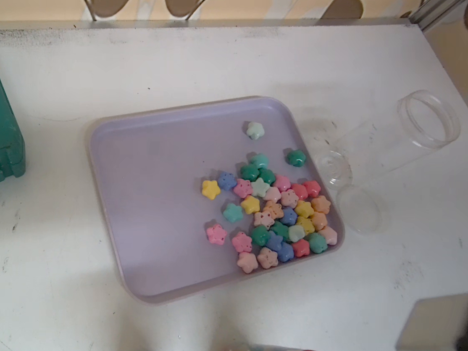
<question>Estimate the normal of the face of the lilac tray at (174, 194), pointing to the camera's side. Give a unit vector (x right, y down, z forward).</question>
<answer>x=0.51, y=-0.42, z=-0.75</answer>
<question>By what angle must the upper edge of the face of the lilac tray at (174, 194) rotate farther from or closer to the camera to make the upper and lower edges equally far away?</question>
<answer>Turn it 24 degrees closer to the camera</answer>
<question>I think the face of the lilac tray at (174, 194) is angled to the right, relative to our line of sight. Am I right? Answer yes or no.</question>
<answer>Yes</answer>
